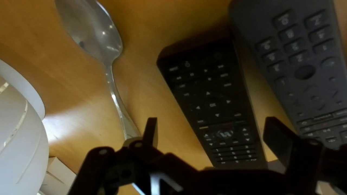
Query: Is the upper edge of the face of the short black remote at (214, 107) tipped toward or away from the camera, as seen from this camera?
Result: toward the camera
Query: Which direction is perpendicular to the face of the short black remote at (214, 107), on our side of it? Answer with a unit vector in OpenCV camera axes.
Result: x=-0.17, y=0.66, z=-0.73
